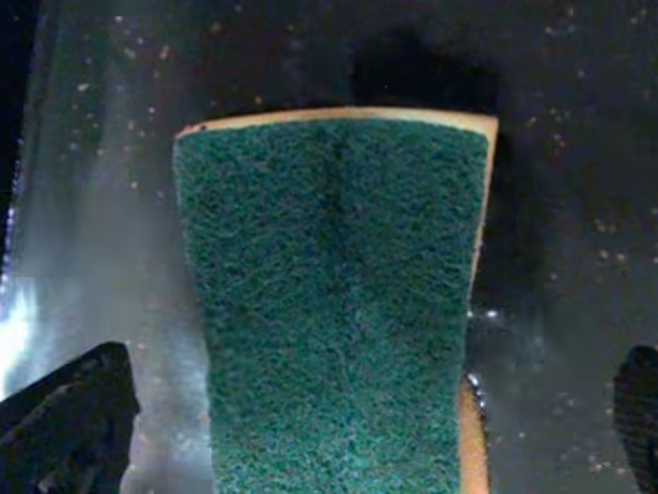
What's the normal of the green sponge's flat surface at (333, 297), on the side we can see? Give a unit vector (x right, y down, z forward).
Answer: x=-0.15, y=0.25, z=-0.96
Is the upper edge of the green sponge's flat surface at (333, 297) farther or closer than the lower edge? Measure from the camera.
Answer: closer
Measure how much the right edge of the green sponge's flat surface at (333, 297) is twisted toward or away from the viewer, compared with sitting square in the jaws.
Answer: toward by 4°
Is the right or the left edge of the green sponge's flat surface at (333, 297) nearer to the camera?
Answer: right
